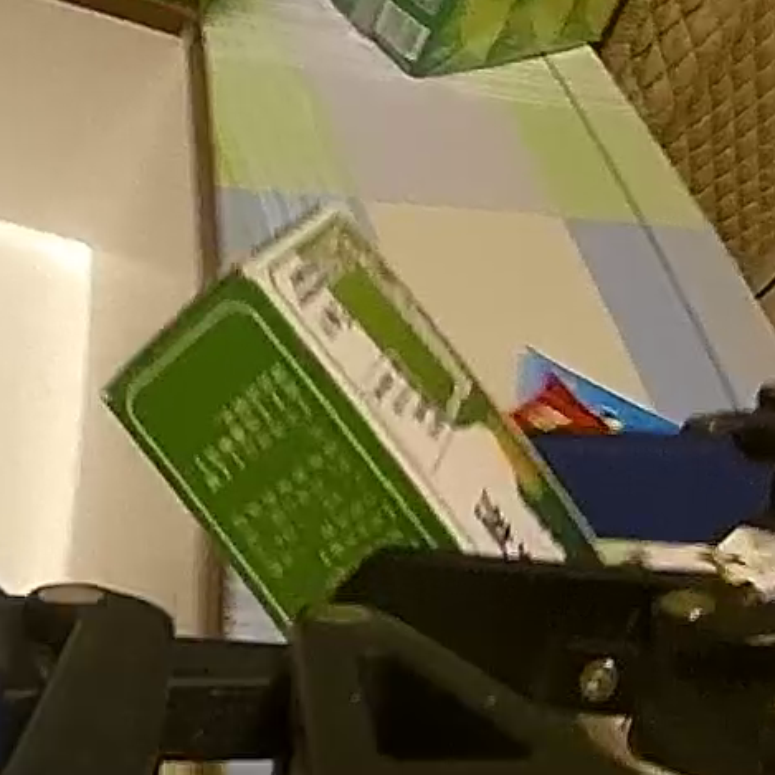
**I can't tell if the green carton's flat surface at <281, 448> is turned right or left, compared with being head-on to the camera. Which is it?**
Left

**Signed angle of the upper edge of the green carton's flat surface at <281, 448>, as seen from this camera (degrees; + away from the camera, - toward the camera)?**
-14

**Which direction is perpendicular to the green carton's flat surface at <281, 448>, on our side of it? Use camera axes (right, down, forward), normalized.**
[-0.11, 0.19, -0.97]

